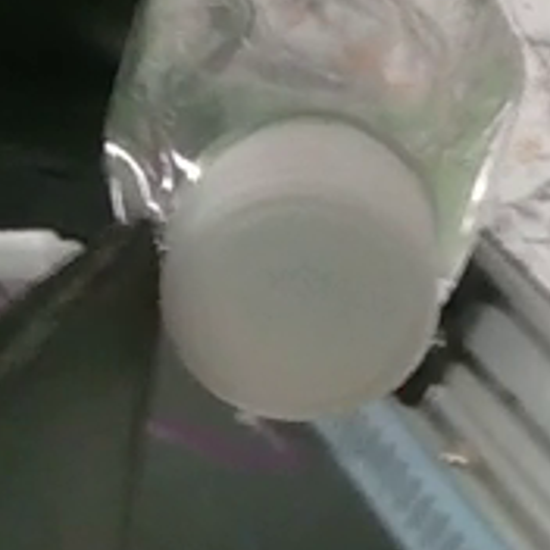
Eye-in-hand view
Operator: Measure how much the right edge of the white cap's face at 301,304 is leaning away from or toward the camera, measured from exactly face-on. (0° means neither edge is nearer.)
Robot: 1° away from the camera
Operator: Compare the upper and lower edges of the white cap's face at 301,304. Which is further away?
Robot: the lower edge
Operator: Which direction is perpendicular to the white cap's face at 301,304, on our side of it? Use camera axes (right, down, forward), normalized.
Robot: [-0.01, 0.42, -0.91]
